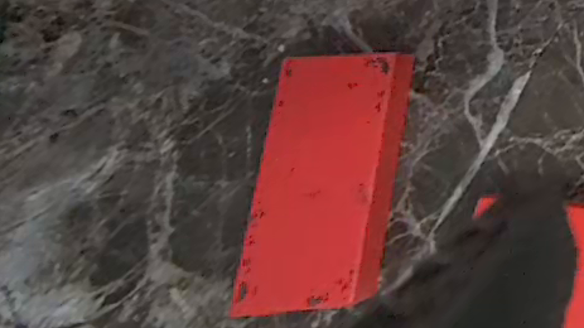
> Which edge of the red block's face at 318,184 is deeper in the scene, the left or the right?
Left
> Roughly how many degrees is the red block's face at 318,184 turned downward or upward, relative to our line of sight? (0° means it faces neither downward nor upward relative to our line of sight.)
Down by 1°
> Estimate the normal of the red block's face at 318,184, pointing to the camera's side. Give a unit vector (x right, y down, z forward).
x=-0.44, y=-0.01, z=-0.90
